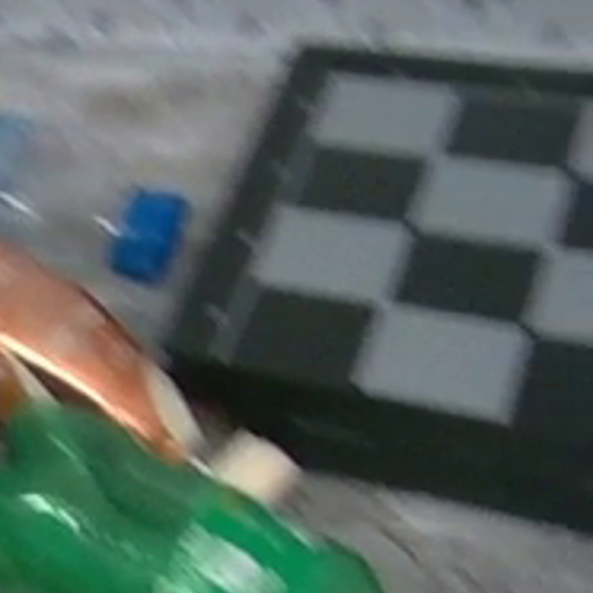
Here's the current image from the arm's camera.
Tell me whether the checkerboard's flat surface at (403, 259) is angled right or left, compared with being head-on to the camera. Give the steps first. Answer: Normal (right, down, forward): x=0.18, y=-0.74, z=-0.65
Result: Right
